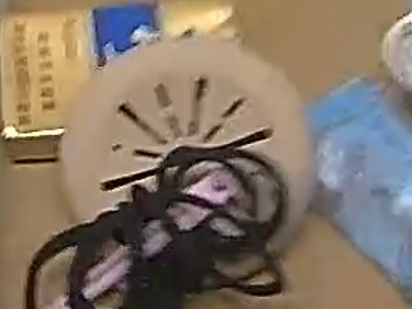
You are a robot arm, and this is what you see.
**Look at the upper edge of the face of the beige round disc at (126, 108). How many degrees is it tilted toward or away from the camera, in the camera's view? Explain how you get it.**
Normal (right, down, forward): (-0.07, 0.00, -1.00)
Result: 3 degrees away from the camera

